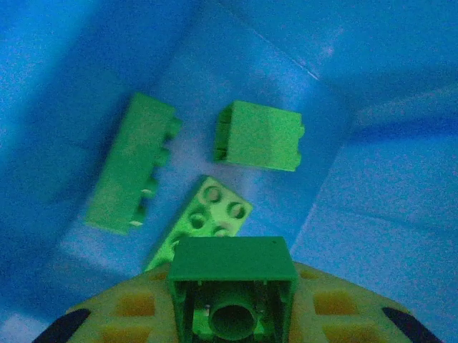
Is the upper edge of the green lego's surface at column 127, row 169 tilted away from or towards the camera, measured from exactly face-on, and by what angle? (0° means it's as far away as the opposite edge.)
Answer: 1° towards the camera
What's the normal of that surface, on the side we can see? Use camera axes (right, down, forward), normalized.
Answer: x=0.31, y=0.03, z=-0.95
